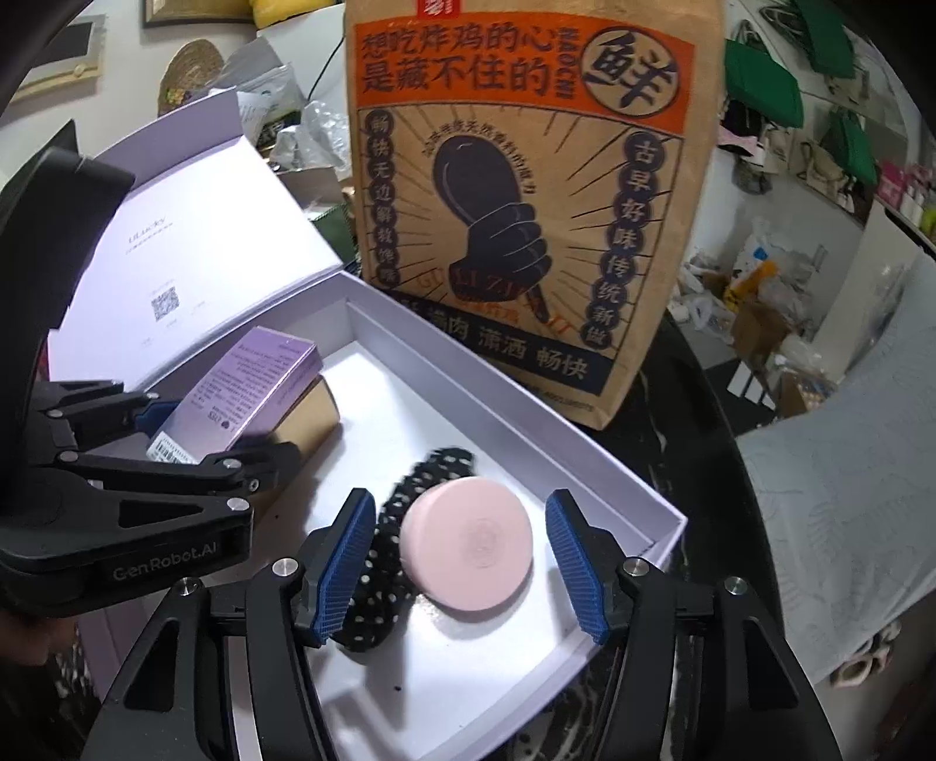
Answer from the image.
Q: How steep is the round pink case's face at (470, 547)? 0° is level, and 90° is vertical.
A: 32°
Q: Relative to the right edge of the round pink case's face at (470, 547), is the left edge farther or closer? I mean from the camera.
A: closer
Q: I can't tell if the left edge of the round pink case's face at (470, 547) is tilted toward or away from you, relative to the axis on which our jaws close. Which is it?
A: toward
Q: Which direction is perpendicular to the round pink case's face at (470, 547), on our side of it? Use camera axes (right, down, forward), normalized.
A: [0.41, -0.33, -0.85]
